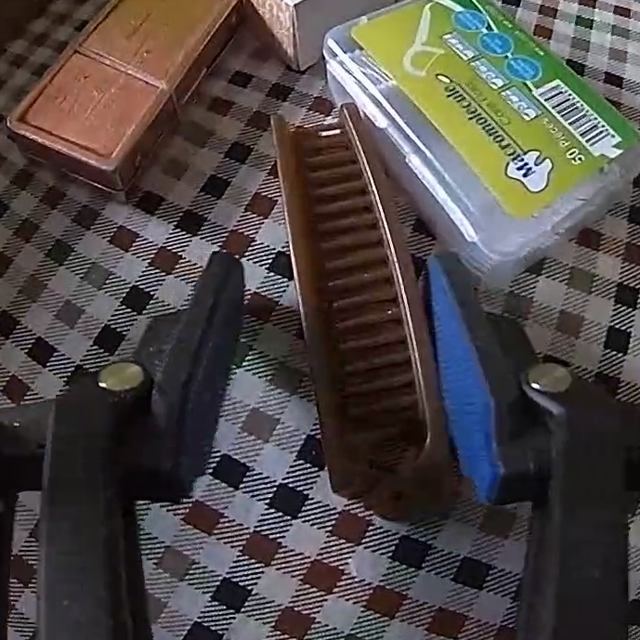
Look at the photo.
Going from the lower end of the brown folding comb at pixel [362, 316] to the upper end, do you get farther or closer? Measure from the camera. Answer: farther
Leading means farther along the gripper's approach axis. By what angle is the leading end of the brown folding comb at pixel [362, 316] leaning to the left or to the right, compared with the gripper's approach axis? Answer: 11° to the left
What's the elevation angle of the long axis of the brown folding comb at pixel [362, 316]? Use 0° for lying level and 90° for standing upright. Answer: 1°
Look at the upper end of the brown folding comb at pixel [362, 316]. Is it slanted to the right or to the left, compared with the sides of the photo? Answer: to the left
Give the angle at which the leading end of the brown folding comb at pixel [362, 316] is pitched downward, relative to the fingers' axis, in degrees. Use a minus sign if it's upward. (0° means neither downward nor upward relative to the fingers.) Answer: -35
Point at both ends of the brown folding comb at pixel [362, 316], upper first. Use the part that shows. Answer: [319, 108] and [404, 520]
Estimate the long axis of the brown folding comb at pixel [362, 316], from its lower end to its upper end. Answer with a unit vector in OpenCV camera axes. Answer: x=-0.15, y=-0.92, z=0.35
